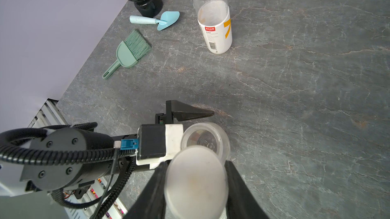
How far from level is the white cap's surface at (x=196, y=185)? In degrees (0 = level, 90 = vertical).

18 degrees

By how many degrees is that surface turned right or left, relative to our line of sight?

0 degrees

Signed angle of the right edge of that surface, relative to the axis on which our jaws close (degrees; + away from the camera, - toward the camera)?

-1

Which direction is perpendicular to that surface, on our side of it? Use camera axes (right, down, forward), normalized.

(-0.01, -0.35, -0.94)

